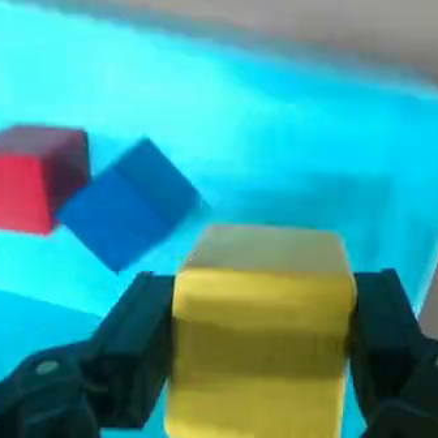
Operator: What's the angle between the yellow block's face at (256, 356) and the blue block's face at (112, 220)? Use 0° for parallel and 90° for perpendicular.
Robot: 7 degrees.
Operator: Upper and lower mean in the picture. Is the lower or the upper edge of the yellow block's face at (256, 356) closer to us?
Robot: The upper edge.
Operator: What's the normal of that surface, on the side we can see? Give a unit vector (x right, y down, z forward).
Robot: x=-0.16, y=0.28, z=-0.95
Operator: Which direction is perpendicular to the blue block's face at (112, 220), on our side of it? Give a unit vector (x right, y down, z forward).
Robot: x=-0.12, y=0.39, z=-0.91
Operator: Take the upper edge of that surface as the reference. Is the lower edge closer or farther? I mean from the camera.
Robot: Farther.
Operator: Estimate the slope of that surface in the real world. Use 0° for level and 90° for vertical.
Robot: 9 degrees.
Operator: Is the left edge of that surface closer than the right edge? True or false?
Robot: False.
